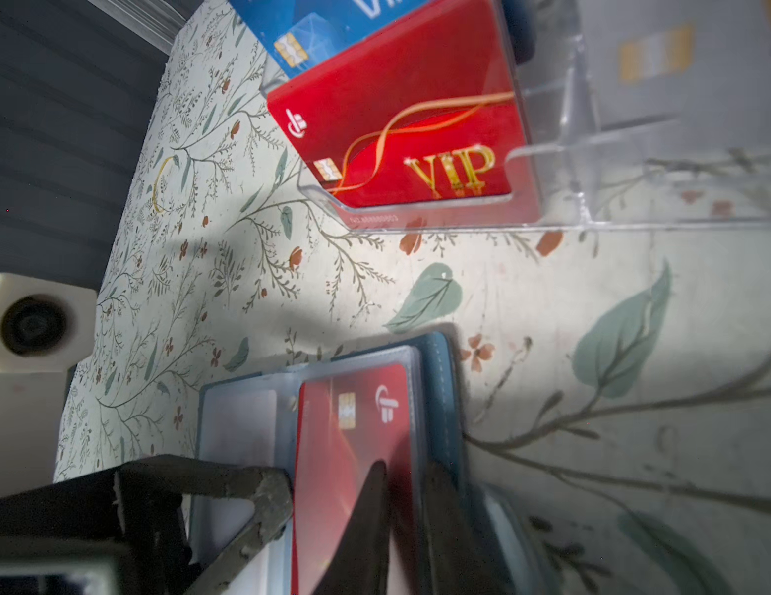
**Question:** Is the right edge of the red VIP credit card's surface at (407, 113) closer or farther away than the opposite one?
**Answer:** Closer

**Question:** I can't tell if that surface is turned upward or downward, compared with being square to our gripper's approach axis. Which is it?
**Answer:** Down

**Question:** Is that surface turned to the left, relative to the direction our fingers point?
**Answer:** Yes

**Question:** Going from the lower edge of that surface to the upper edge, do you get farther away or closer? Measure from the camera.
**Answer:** Closer

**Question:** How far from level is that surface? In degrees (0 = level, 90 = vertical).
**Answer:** 63°

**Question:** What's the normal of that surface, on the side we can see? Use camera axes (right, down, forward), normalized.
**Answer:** (-0.49, 0.77, -0.40)

